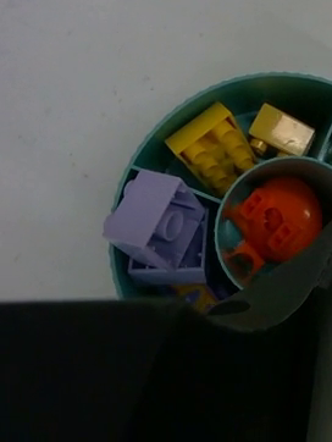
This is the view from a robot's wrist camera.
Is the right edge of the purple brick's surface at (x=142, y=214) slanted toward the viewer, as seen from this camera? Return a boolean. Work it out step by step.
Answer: Normal (right, down, forward): [-0.36, -0.39, -0.85]
Result: true
